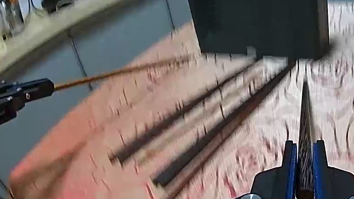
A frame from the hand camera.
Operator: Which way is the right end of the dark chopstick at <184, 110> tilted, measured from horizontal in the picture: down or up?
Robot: up
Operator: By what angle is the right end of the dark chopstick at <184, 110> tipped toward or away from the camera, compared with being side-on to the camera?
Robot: 23° away from the camera
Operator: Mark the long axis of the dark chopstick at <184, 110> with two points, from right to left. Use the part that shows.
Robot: <259, 59> and <112, 163>
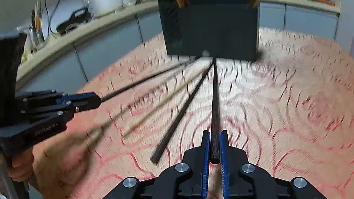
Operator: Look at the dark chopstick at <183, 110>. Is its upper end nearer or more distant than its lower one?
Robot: more distant
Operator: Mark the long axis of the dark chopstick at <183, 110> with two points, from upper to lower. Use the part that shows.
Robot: <214, 59> and <153, 163>
